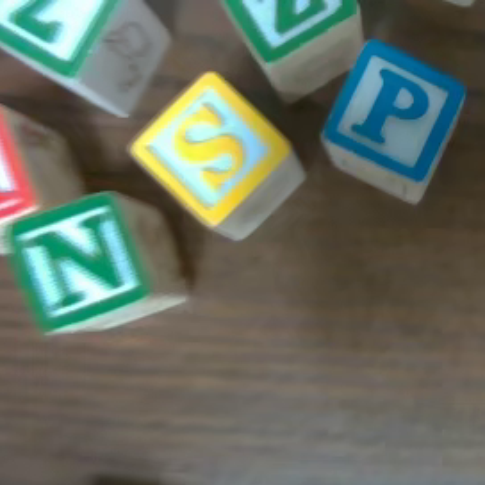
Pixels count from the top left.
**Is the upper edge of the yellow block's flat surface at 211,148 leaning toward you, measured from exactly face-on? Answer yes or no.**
no

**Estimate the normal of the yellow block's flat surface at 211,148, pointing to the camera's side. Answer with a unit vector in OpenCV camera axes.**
(-0.24, -0.11, -0.96)

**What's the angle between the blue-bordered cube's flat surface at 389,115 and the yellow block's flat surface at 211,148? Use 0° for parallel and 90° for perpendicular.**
1 deg

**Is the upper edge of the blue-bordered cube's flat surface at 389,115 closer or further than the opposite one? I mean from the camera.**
further

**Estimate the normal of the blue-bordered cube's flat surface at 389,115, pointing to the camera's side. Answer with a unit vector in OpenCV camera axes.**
(-0.25, -0.12, -0.96)

